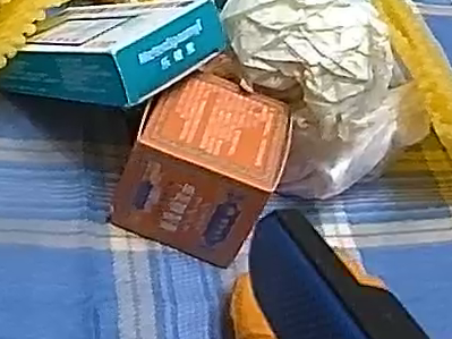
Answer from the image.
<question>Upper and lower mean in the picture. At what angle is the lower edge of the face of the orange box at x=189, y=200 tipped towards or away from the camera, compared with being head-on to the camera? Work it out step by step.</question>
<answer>Normal (right, down, forward): x=-0.19, y=0.67, z=-0.71
Result: Away by 46 degrees</answer>
